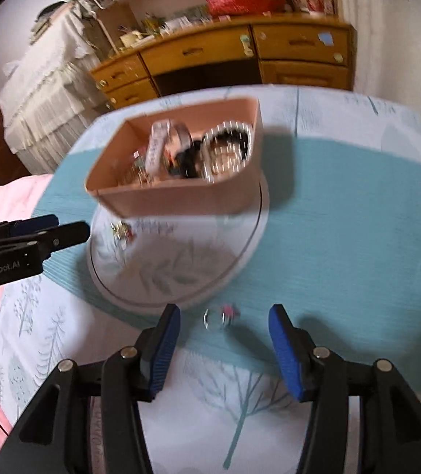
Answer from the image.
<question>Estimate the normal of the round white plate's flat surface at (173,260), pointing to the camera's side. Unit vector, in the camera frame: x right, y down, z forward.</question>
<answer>[-0.29, -0.46, -0.84]</answer>
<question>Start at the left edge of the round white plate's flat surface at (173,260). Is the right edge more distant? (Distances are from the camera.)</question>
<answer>nope</answer>
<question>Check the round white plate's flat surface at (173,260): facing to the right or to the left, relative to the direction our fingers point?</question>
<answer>to the left</answer>
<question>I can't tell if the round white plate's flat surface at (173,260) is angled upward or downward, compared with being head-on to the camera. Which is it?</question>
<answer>upward</answer>
